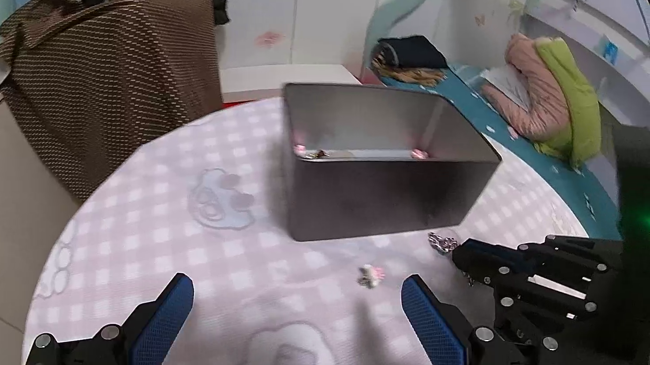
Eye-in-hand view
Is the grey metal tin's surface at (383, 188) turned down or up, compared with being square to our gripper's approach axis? down
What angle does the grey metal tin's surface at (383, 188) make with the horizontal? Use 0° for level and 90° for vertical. 89 degrees
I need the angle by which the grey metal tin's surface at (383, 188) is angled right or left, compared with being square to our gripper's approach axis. 7 degrees right
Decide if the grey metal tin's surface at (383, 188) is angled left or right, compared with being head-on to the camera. right
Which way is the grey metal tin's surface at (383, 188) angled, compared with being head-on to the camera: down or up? down
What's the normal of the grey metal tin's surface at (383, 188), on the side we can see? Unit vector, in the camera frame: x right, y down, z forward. x=0.18, y=0.69, z=-0.70
